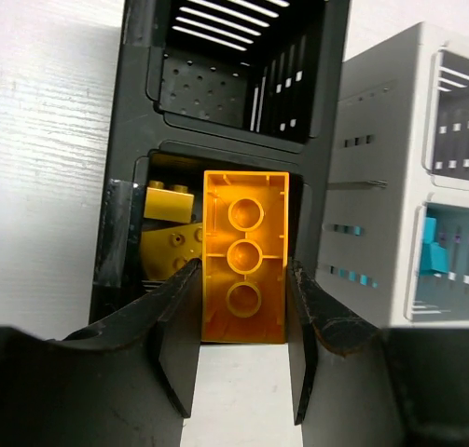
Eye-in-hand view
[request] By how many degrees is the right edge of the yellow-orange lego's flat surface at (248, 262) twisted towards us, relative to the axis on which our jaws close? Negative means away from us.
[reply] 0
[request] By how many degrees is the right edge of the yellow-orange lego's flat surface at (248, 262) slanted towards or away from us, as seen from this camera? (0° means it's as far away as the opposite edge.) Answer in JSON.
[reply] {"direction": "towards", "degrees": 3}
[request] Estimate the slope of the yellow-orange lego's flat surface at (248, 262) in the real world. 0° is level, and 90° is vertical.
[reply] 27 degrees.
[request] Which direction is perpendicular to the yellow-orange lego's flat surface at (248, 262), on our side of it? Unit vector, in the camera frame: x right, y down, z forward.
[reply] [-0.08, -0.13, -0.99]
